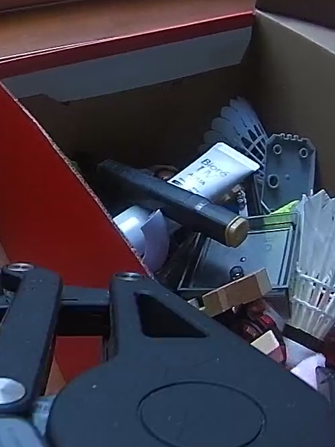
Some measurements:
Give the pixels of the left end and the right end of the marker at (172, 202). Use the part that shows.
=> (97, 166) and (246, 238)
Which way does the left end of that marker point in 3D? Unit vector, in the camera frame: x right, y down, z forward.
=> x=-0.68, y=-0.35, z=0.64
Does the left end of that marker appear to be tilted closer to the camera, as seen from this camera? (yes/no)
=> no
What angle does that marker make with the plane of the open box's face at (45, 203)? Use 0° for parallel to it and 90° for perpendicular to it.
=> 6 degrees
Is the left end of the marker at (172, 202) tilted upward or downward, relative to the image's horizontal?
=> up
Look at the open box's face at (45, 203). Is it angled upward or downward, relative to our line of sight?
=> down
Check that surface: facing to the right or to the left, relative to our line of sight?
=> left
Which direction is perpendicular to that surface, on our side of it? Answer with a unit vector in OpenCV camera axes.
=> x=-0.79, y=0.26, z=-0.55
